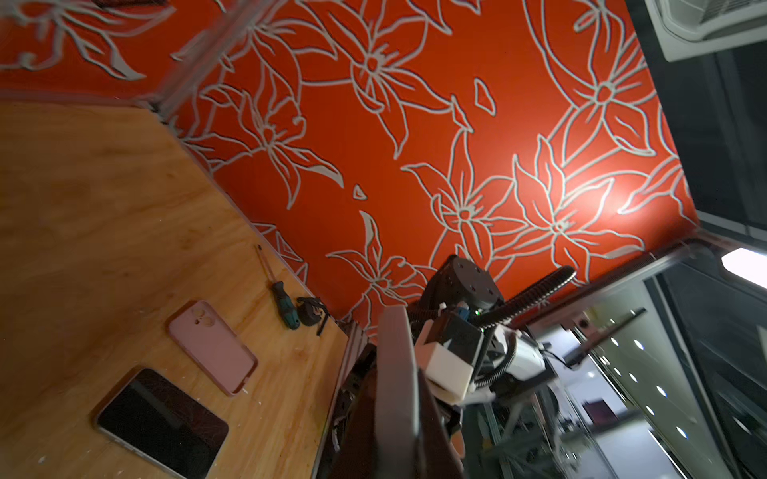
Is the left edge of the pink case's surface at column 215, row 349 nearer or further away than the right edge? Nearer.
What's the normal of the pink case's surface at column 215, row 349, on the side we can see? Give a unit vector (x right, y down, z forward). [0.81, -0.52, -0.28]
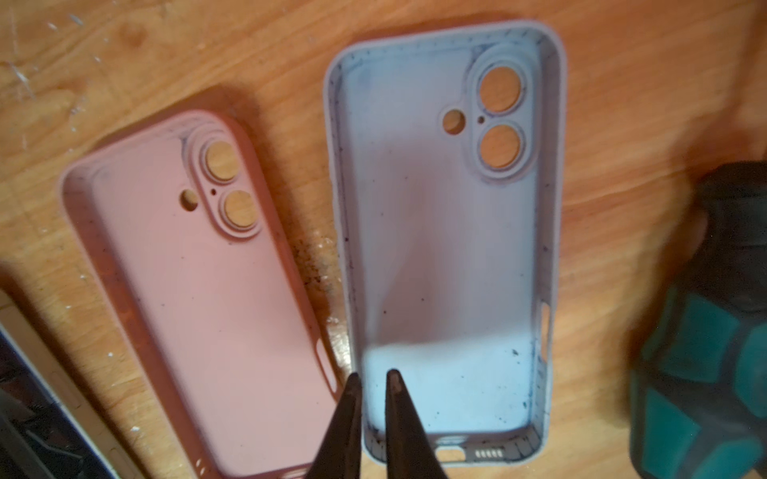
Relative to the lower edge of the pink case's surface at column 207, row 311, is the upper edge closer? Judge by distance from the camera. Yes.
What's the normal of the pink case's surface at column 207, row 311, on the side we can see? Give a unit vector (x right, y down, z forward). [-0.02, 0.23, -0.97]
